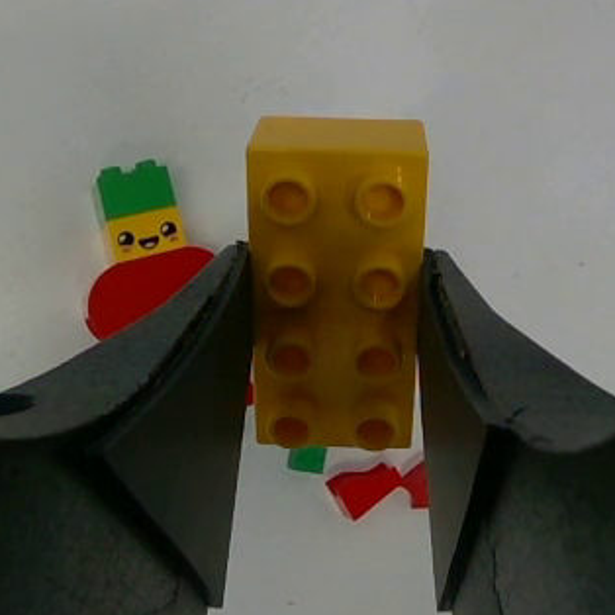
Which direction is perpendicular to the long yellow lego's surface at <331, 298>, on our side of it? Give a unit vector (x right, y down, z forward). [-0.09, 0.49, -0.87]
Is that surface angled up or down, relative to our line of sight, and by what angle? down by 29°
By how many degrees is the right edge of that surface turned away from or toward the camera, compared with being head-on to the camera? toward by 4°
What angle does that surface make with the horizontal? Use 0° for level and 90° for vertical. 39°
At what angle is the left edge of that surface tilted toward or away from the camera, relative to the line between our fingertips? away by 1°
